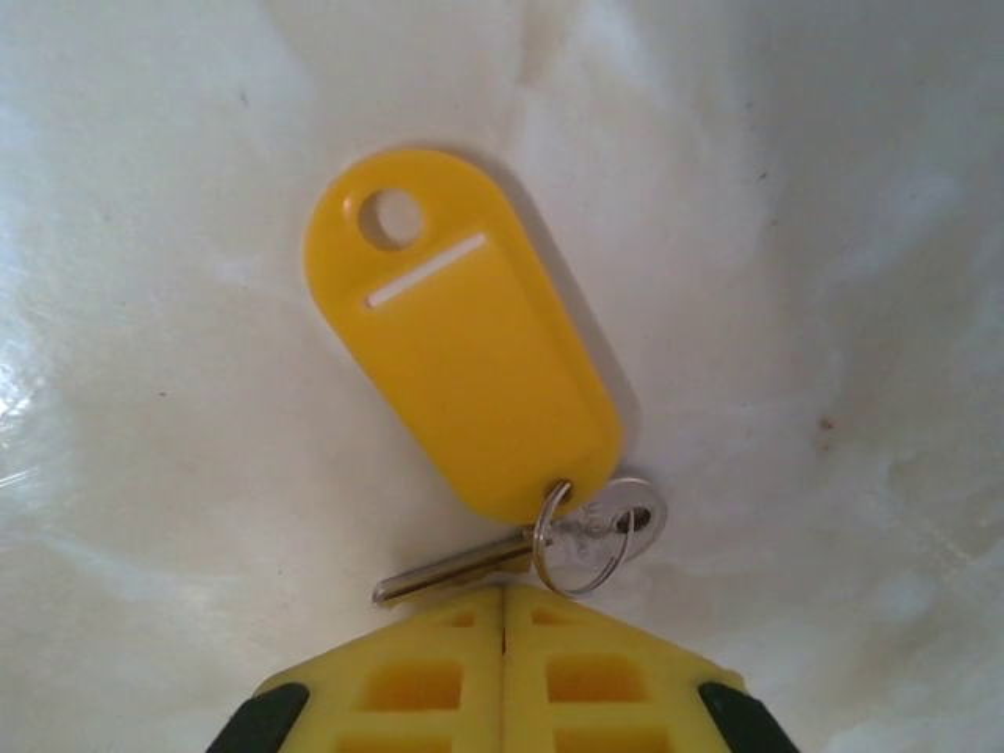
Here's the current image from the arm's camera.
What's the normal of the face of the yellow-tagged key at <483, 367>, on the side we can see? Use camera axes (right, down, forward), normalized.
(0.21, 0.46, -0.86)
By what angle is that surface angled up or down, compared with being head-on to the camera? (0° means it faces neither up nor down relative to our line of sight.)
Down by 27 degrees.
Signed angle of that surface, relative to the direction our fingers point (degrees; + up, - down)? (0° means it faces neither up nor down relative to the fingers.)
-3
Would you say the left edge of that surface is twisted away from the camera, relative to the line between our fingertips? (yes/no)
No.
